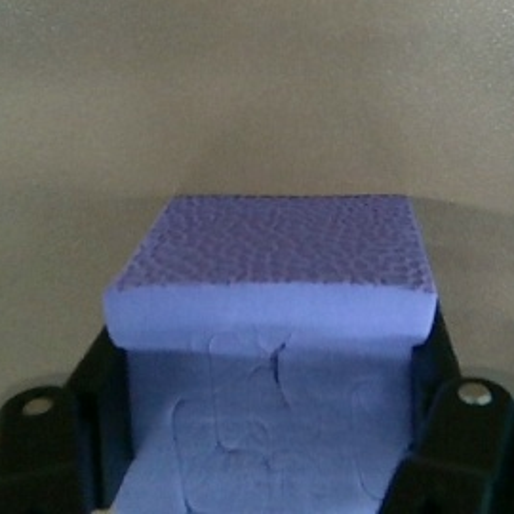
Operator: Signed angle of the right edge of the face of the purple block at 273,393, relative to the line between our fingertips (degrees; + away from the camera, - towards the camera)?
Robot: -1
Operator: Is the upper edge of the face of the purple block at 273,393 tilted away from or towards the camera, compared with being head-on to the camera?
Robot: towards the camera
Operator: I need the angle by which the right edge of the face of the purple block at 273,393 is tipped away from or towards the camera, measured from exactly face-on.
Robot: towards the camera by 4°
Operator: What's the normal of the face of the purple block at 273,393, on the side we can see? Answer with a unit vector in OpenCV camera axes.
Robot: x=-0.09, y=0.34, z=-0.94
